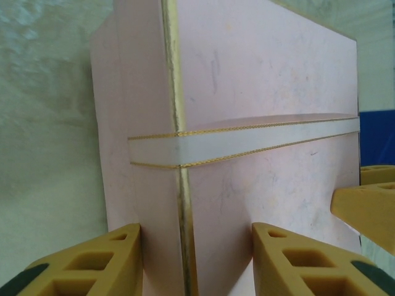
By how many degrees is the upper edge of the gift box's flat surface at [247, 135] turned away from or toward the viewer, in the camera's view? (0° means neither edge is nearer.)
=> 0°
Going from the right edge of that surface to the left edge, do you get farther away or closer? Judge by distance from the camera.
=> closer
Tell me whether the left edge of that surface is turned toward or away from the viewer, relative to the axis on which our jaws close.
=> toward
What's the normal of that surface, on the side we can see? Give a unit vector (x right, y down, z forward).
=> [0.66, 0.04, -0.75]
